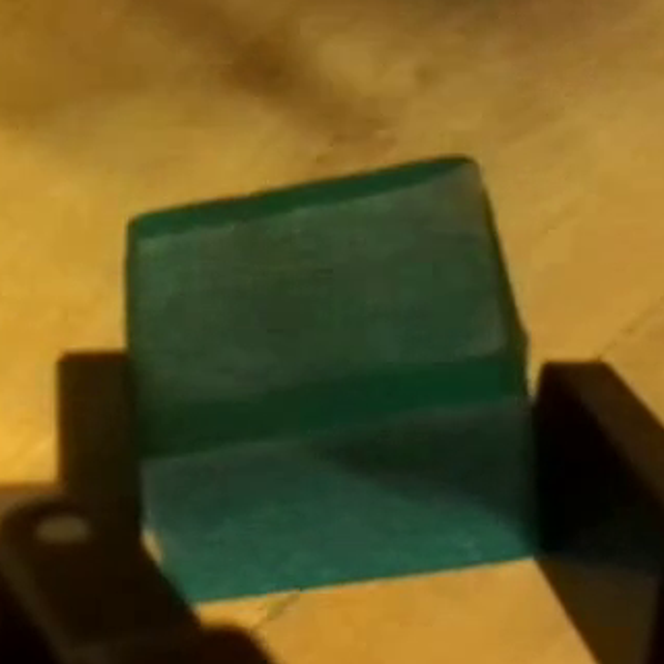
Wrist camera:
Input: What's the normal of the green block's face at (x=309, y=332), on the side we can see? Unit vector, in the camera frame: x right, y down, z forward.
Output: x=-0.09, y=-0.54, z=-0.84
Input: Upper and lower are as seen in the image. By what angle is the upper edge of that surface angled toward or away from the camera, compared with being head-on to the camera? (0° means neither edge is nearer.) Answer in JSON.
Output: {"direction": "away", "degrees": 33}
